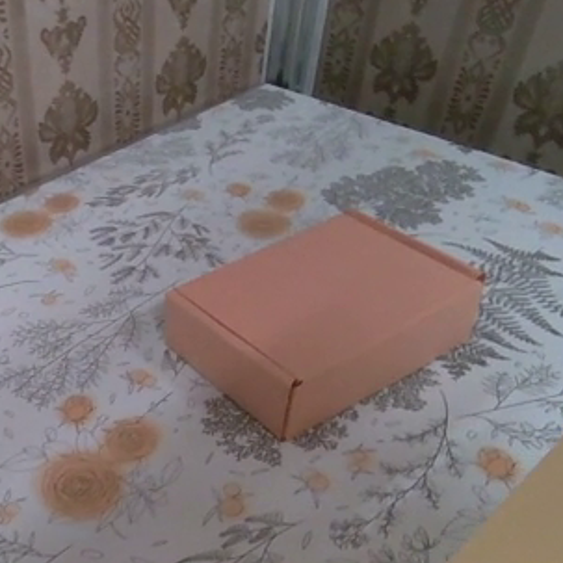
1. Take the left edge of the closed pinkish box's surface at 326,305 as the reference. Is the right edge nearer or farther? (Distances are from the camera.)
farther
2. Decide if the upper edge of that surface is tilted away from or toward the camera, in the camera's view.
away
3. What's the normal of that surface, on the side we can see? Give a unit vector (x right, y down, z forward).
(0.12, -0.81, -0.57)
